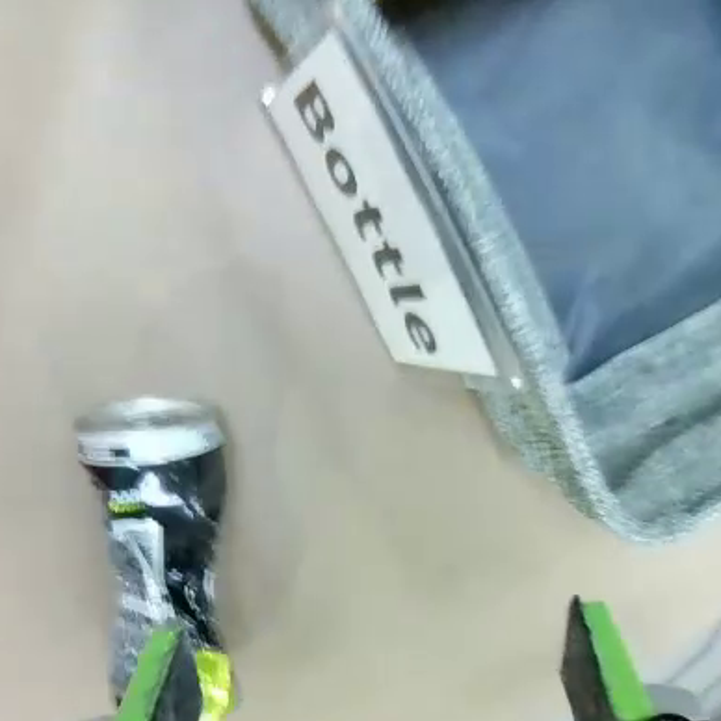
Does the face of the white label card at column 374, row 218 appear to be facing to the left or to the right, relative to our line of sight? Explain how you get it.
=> Normal (right, down, forward): [-0.83, 0.48, -0.28]
Result: left
